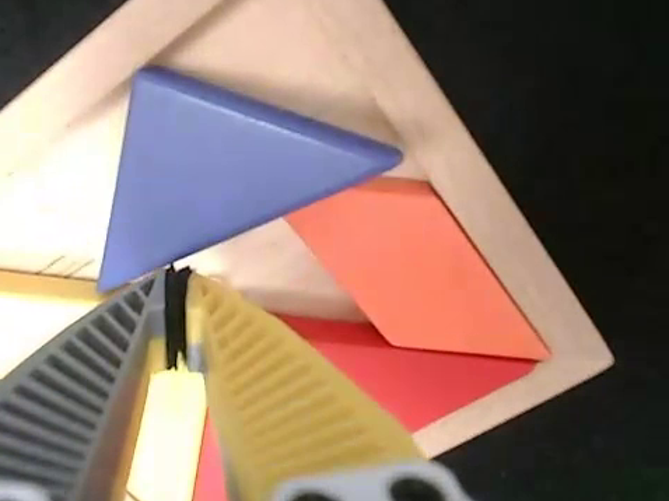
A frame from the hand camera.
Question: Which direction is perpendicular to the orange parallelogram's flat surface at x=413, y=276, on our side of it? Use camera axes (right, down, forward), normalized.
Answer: [0.13, 0.50, -0.86]

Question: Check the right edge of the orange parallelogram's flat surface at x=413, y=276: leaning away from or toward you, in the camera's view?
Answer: Away from me

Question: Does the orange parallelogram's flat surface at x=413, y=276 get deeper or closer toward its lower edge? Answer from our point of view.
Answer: Deeper

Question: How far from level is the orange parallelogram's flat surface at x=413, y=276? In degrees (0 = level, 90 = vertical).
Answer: 2°

